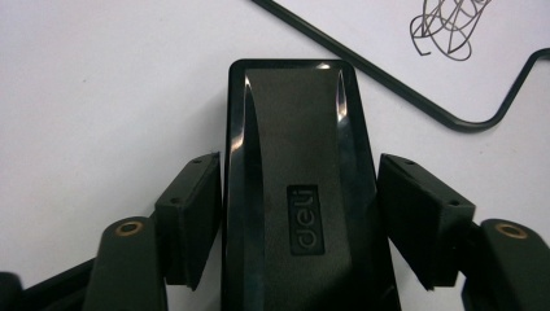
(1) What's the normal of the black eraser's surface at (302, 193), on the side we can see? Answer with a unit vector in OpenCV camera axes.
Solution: [0.07, -0.39, -0.92]
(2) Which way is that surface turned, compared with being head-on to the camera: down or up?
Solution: Up
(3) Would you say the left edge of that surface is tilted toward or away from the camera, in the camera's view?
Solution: Toward
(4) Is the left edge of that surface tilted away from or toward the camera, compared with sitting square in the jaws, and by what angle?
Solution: Toward by 4 degrees
